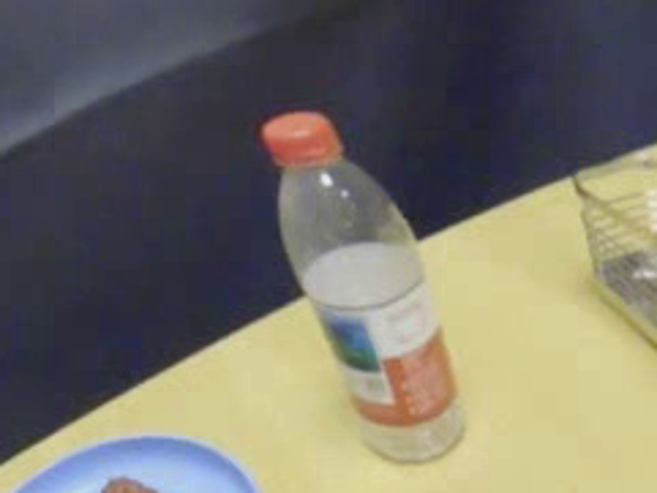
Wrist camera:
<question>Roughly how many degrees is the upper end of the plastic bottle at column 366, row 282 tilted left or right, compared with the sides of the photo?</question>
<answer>21° left</answer>
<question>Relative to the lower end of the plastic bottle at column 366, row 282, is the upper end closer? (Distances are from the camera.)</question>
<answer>yes</answer>
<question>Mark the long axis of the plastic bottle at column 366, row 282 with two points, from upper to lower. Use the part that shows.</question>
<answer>column 288, row 113 and column 423, row 460</answer>
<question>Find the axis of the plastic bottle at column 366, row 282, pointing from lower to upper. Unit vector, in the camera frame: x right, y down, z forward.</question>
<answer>(-0.27, -0.88, -0.40)</answer>
